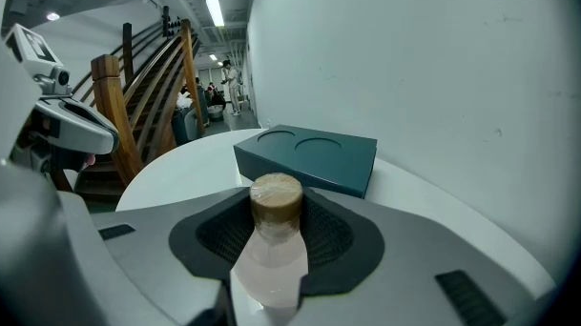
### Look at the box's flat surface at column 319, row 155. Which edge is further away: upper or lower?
upper

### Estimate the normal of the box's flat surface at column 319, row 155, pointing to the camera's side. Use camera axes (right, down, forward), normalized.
x=-0.08, y=-0.82, z=-0.57

